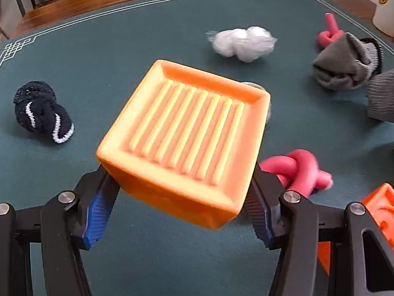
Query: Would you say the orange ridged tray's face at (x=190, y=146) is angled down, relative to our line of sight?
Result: no
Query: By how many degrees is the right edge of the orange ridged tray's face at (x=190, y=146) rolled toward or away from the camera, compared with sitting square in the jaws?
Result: toward by 2 degrees
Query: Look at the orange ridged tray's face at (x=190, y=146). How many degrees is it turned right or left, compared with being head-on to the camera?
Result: right by 2 degrees
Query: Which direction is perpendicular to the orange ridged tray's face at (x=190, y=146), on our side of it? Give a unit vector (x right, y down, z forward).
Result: [0.05, -0.45, -0.89]
